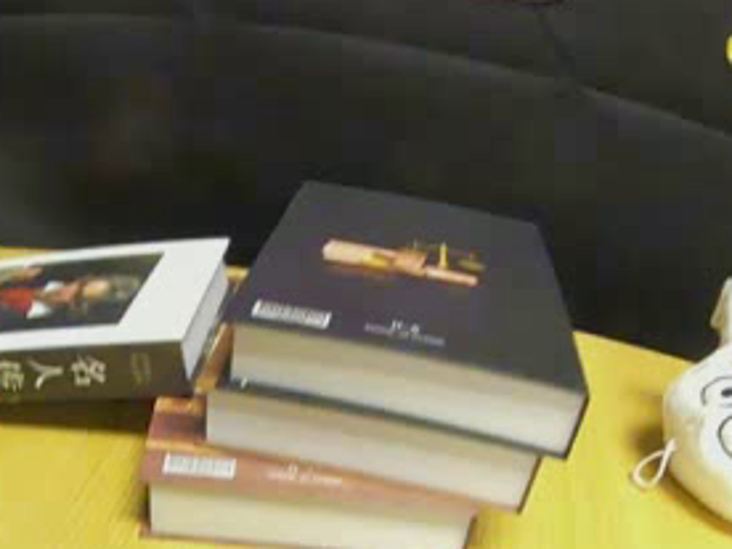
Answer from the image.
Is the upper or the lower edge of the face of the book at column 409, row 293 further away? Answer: The upper edge.
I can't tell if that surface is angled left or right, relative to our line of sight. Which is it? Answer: Right.
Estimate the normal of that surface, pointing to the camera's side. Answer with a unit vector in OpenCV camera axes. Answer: (0.14, -0.92, -0.37)
